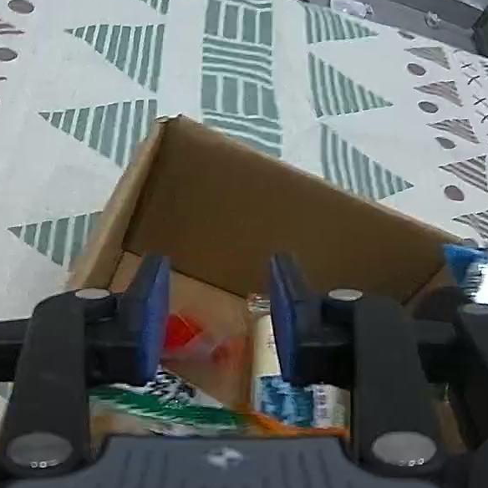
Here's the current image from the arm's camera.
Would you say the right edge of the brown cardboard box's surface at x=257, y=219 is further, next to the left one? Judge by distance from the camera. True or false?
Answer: false
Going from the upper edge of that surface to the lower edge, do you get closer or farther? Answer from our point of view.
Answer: farther
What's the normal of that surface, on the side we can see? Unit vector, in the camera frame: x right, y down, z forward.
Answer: (-0.20, 0.68, -0.71)
